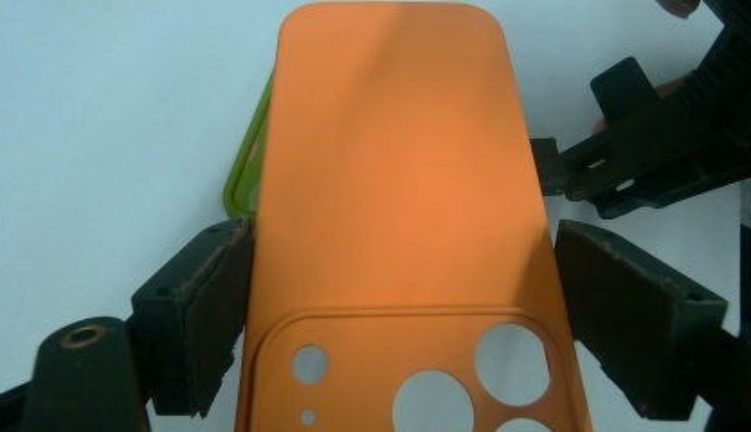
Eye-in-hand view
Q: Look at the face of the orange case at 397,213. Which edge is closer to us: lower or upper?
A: lower
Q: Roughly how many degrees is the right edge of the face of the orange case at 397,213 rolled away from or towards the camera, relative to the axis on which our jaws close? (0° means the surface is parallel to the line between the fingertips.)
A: 1° away
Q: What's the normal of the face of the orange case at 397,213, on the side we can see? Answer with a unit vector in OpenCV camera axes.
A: (0.03, -0.42, -0.91)
